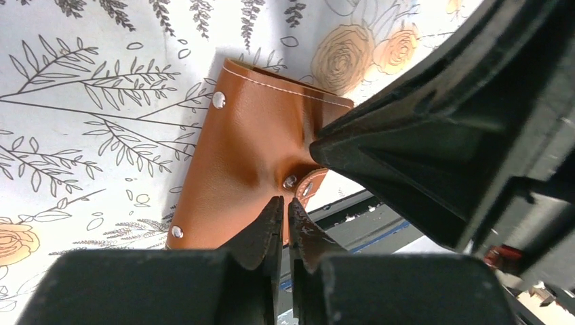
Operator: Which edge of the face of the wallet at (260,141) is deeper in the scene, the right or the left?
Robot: the right edge
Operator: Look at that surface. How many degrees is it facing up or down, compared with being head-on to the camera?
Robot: down by 34°
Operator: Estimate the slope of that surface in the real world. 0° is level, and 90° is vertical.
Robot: 4°
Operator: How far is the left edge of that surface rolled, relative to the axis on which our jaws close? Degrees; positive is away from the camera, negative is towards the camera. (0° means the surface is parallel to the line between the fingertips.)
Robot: -26
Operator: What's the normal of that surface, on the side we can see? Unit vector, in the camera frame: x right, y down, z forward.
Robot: x=0.43, y=0.58, z=-0.69
